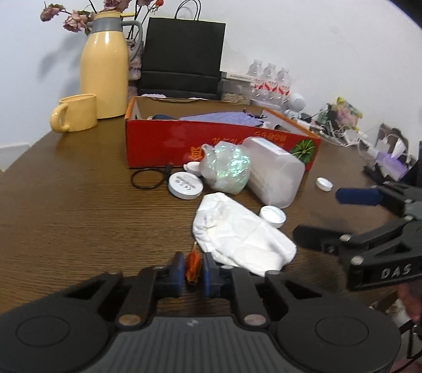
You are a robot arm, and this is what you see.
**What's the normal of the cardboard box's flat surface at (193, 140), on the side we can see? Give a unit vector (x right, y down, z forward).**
x=0.26, y=0.58, z=-0.77

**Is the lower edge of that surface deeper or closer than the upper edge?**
deeper

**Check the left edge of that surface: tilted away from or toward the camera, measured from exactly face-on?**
toward

